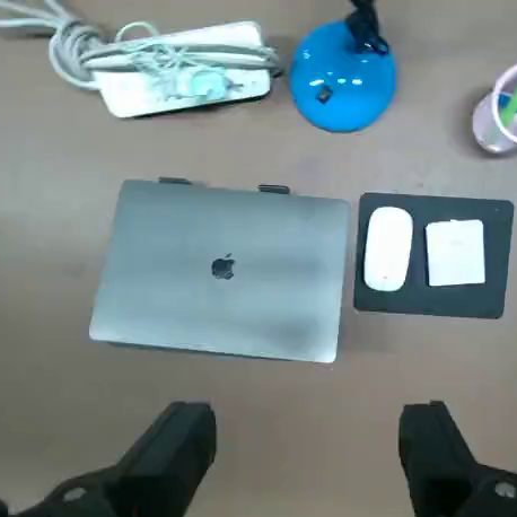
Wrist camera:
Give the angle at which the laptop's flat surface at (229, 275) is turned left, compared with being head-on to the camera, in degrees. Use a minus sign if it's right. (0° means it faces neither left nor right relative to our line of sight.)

13

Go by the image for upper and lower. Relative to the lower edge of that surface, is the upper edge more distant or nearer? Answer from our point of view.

more distant

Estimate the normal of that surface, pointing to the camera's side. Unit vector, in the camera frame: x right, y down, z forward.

[-0.15, -0.25, -0.96]

